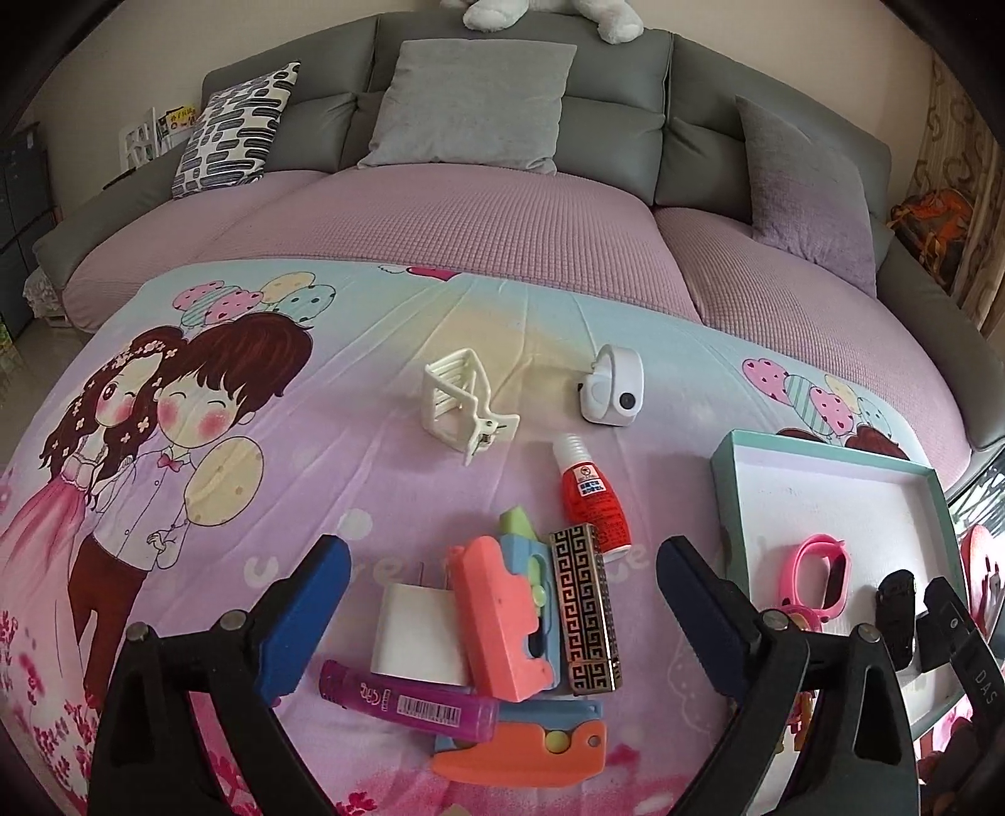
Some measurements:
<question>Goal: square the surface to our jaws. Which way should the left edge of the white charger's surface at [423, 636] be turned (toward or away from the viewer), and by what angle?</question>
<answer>Turn it 4° away from the viewer.</answer>
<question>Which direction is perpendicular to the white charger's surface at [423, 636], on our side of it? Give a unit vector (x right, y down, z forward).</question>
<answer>x=0.10, y=-0.66, z=-0.74</answer>
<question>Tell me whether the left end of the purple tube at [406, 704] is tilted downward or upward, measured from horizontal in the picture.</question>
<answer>Up.</answer>
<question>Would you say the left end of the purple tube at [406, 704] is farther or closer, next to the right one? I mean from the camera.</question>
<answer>Farther.</answer>
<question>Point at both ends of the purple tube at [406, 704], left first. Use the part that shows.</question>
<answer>[318, 677] and [497, 721]</answer>
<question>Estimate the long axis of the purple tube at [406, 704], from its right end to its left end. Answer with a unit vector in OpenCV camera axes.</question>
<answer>x=-0.97, y=0.07, z=0.25</answer>
